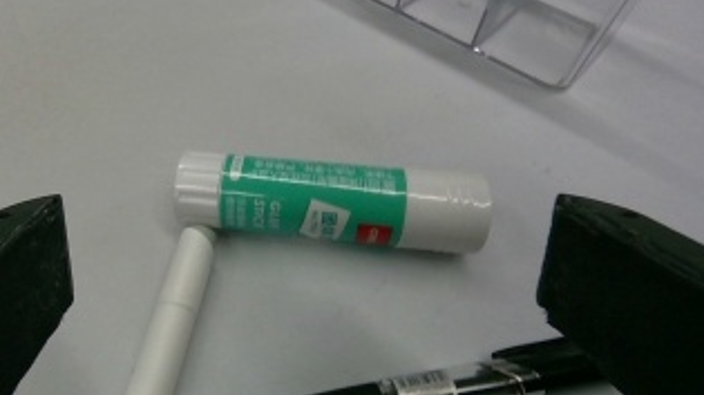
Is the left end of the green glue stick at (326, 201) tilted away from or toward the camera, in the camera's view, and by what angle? 3° toward the camera
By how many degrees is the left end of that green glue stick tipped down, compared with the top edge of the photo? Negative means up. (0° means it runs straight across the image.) -6
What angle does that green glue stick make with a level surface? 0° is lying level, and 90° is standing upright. 0°
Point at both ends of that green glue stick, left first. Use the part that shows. (175, 184) and (490, 219)
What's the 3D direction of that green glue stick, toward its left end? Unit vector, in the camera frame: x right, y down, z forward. [-0.99, -0.11, -0.10]
